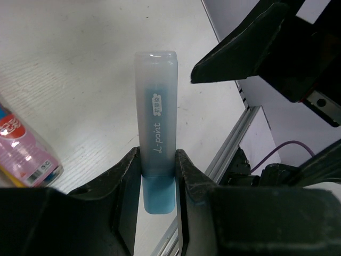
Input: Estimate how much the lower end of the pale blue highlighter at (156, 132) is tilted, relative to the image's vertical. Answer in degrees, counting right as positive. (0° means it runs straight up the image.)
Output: 3
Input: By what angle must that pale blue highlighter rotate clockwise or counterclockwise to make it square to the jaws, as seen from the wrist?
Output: turn it 1° clockwise
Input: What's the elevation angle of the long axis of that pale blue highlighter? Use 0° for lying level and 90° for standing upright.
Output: 24°
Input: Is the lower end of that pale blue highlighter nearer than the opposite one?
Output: no
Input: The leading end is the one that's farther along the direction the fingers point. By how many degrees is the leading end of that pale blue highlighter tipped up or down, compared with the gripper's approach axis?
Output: 66° up
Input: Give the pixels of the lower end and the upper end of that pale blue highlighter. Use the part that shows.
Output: (160, 214) and (153, 50)
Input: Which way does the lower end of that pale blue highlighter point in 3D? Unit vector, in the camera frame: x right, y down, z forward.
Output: x=0.01, y=0.90, z=0.44
